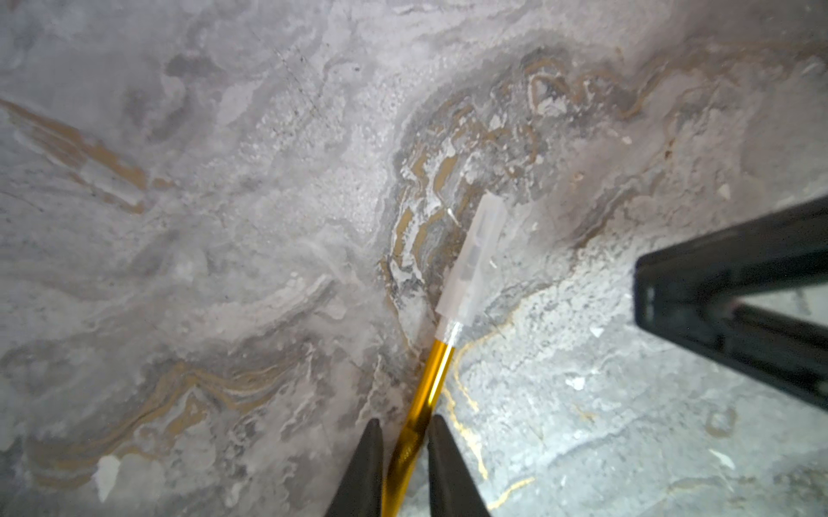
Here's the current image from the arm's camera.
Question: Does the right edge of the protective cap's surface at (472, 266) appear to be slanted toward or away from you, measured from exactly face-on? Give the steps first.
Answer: Normal (right, down, forward): [0.13, -0.05, -0.99]
Result: Away

